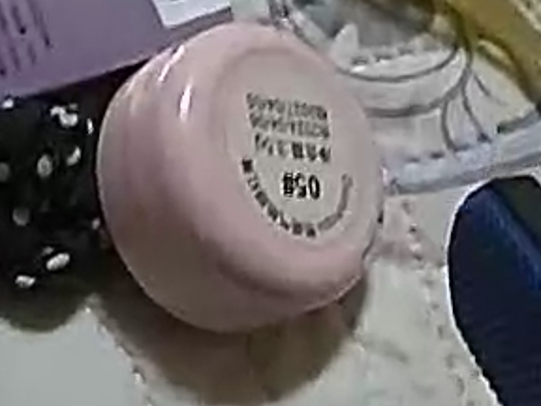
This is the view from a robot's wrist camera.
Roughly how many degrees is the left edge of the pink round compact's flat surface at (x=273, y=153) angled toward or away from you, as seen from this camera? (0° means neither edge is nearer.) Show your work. Normal (right, down, forward): (0.68, -0.29, -0.68)
Result: Toward by 46°.
